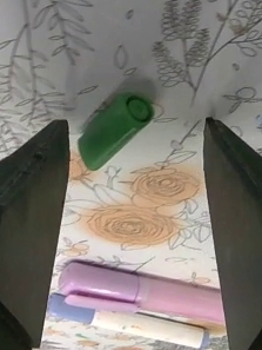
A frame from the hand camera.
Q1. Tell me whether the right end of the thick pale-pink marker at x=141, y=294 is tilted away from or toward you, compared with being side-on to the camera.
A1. Away

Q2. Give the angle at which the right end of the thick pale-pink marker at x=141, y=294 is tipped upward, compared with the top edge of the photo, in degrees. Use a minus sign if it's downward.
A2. -8

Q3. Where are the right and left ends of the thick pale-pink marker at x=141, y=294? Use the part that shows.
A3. x=225, y=305 and x=58, y=282

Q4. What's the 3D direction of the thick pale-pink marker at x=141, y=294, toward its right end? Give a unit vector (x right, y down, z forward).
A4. (0.93, 0.20, 0.32)

